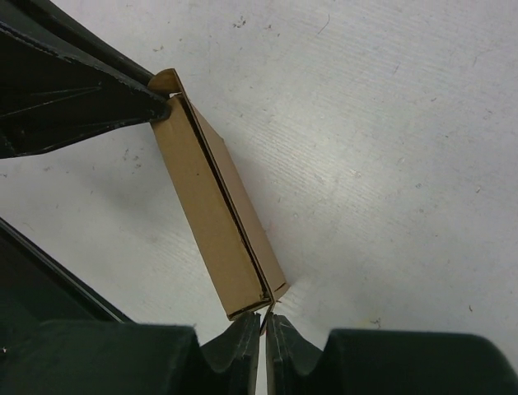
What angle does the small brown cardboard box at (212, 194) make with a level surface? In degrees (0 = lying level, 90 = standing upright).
2 degrees
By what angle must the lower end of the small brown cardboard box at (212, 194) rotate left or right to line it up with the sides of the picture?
turn it left by 24 degrees
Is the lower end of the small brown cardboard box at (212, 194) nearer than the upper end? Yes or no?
yes
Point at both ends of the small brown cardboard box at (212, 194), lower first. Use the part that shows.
(263, 310) and (159, 72)
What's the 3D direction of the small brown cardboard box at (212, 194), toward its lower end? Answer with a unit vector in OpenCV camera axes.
[0.41, 0.90, -0.14]
